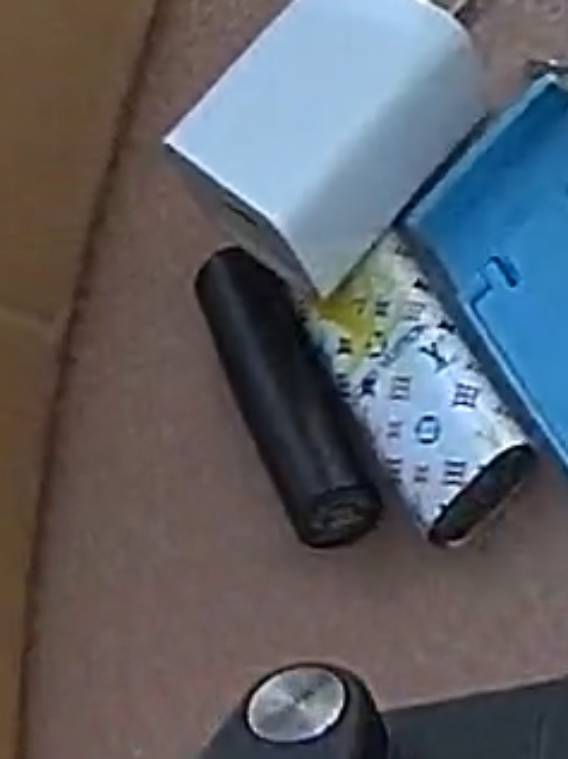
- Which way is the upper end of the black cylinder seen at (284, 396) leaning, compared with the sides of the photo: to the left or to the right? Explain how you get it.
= Ends: upper (223, 247); lower (354, 541)
Result: to the left
